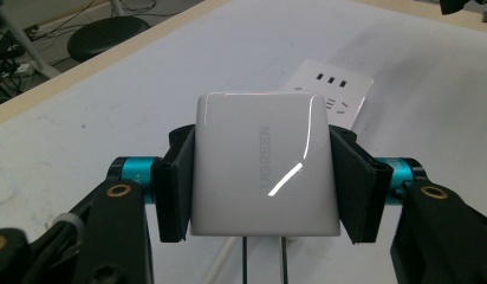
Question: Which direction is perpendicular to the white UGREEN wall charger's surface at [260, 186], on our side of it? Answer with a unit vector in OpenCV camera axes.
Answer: (-0.03, -0.26, -0.96)

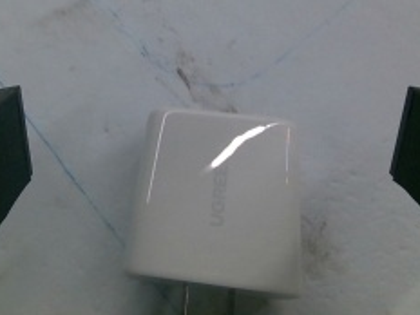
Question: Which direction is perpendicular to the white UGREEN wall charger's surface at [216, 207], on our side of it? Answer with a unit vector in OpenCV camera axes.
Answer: (0.08, -0.33, -0.94)

